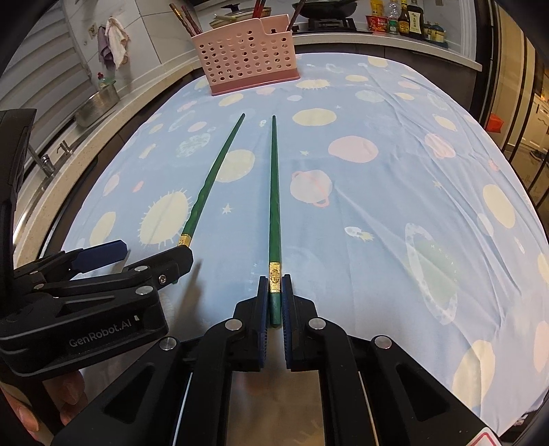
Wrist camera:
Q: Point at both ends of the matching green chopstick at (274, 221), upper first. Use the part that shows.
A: (274, 115) and (275, 326)
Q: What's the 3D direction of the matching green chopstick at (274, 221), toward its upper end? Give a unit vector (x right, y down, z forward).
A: x=-0.01, y=-0.80, z=0.60
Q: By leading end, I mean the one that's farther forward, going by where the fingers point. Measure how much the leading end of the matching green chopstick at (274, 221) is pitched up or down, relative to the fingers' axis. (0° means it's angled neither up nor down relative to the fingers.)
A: 40° up.
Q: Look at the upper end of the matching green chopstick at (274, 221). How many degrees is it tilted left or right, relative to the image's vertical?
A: 0°.
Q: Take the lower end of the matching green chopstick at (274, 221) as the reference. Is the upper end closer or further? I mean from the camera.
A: Further.
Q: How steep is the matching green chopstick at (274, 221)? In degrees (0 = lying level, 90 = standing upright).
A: 2°.
